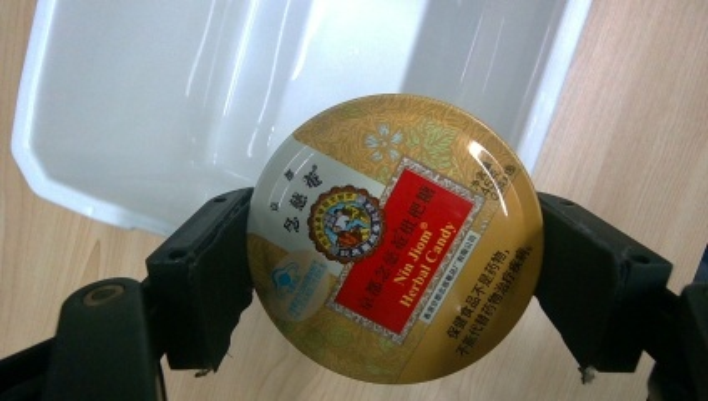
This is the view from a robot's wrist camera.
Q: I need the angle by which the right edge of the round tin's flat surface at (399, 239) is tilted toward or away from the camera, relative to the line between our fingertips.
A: 4° toward the camera.
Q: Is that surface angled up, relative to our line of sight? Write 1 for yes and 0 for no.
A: 0
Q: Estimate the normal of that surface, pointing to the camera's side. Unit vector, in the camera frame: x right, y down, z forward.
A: x=-0.06, y=0.16, z=-0.98
